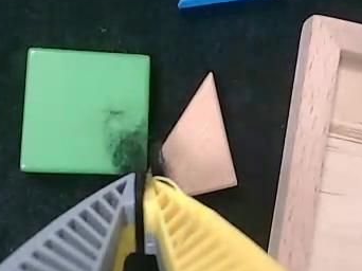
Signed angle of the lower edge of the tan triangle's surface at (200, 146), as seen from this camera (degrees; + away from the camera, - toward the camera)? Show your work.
Normal (right, down, forward): x=0.09, y=-0.08, z=-0.99
Result: -3

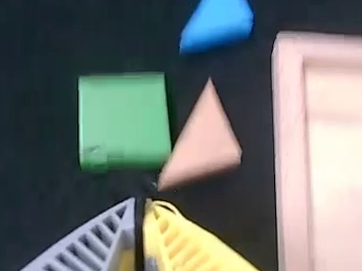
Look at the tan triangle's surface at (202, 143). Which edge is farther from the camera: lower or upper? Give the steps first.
Normal (right, down, forward): x=0.01, y=-0.41, z=-0.91
Result: upper

